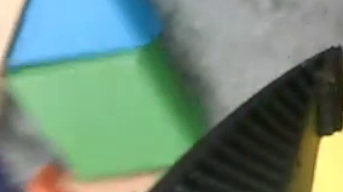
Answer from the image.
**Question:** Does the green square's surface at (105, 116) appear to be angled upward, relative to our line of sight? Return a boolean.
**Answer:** False

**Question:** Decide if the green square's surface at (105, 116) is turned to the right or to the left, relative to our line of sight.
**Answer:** Left

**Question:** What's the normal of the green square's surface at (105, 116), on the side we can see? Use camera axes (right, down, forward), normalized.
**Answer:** x=-0.34, y=0.65, z=-0.68

